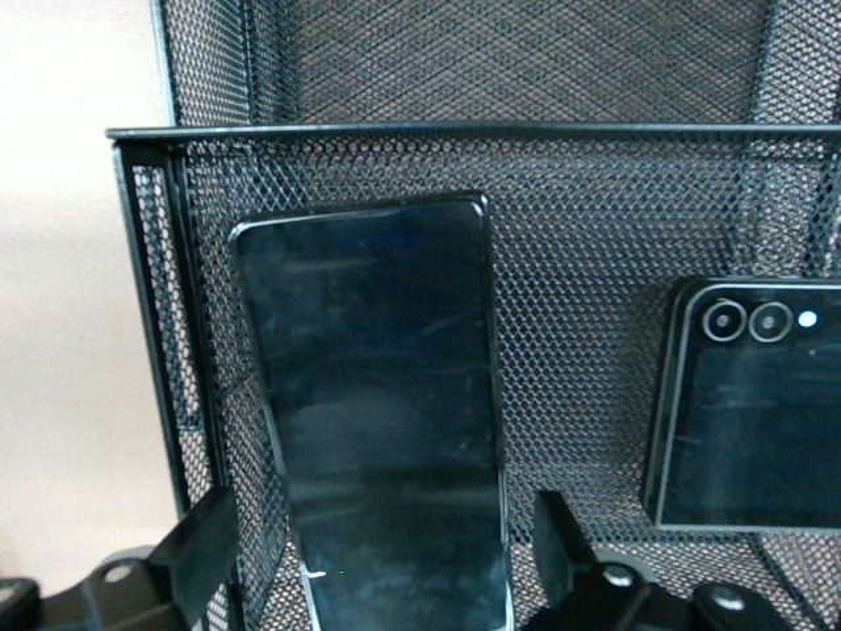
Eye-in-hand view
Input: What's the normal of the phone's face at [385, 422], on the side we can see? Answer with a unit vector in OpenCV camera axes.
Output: (-0.01, 0.28, -0.96)
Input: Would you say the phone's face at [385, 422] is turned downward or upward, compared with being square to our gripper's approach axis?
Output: down
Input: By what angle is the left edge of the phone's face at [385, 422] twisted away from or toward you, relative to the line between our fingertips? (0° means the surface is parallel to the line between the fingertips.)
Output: away by 1 degree
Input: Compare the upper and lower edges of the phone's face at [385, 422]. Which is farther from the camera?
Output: lower
